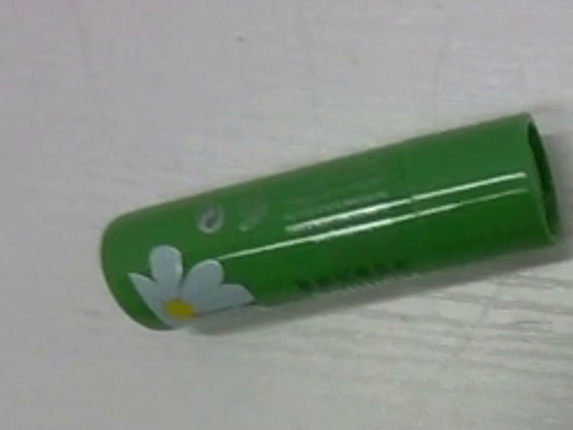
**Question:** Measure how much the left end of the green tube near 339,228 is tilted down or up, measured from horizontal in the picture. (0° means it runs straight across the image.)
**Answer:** 14 degrees down.

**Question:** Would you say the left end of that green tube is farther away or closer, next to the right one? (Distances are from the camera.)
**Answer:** Farther away.

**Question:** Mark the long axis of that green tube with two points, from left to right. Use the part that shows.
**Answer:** 110,287 and 550,175

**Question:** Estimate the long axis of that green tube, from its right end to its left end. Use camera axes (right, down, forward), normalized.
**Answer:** (-0.89, 0.27, 0.35)

